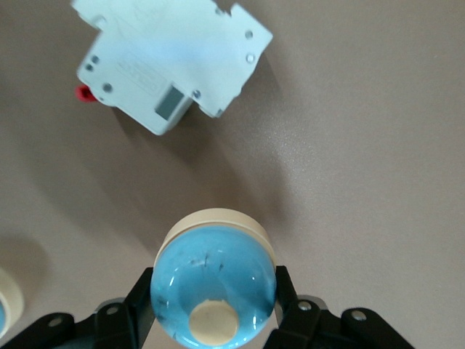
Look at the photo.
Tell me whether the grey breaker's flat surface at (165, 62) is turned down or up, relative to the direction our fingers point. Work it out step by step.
Normal (right, down, forward): [0.02, 0.28, -0.96]
Fingers: [0.00, -0.11, 0.99]
Result: Down
